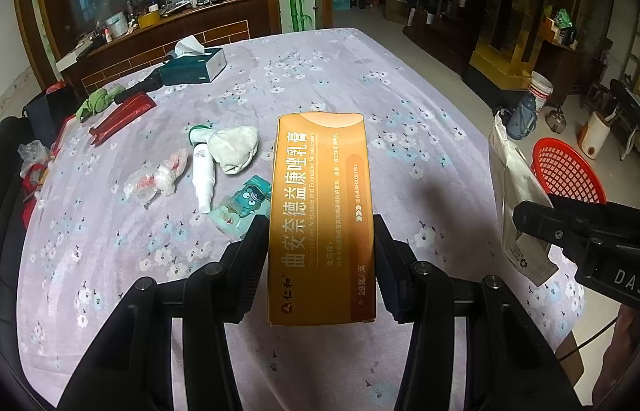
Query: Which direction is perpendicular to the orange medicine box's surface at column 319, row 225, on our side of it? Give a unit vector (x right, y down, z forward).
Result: [0.09, -0.31, -0.95]
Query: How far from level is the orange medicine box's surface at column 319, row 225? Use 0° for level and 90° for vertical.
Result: 16°
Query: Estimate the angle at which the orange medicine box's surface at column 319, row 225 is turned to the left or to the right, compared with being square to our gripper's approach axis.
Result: 6° right
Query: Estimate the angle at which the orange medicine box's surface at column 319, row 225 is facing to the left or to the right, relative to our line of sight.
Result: 5° right
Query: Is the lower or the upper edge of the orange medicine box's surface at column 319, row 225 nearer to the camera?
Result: lower
